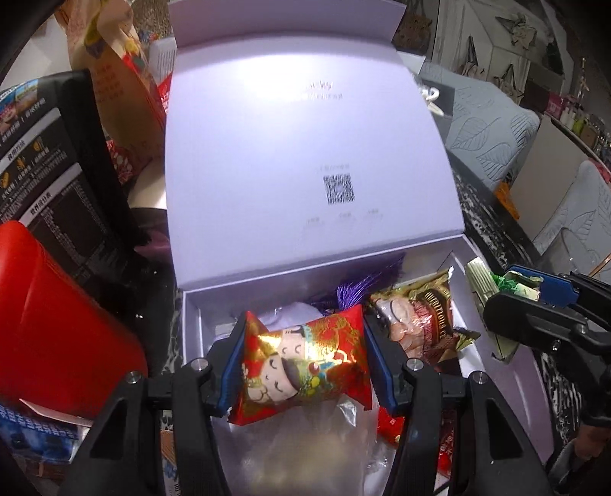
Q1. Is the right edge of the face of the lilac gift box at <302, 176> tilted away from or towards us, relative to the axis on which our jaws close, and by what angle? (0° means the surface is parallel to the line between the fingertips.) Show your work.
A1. Normal (right, down, forward): [0.17, -0.05, -0.98]
Line between the fingertips: [1.00, 0.01, 0.02]
Result: Away by 9°

